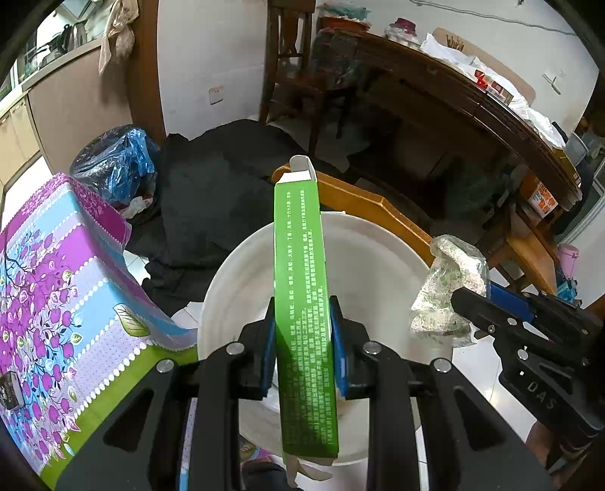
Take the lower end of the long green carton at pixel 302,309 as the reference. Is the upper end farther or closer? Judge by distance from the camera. farther
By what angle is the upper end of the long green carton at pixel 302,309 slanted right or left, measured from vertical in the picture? left by 3 degrees
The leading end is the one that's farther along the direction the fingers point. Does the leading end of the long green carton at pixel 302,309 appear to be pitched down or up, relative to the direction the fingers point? up
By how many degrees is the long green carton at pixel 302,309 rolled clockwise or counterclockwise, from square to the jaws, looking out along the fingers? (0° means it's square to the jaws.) counterclockwise by 4 degrees
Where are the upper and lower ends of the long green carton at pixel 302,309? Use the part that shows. 294,156 and 311,459
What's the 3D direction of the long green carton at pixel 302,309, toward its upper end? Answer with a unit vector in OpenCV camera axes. (-0.05, -0.92, 0.38)
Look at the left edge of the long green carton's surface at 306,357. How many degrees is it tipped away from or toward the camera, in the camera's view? away by 4 degrees
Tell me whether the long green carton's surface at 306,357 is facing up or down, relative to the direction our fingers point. up
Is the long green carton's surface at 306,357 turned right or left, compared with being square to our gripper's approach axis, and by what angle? left by 7 degrees
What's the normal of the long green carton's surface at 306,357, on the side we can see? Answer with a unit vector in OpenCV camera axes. (-0.09, -0.37, -0.92)
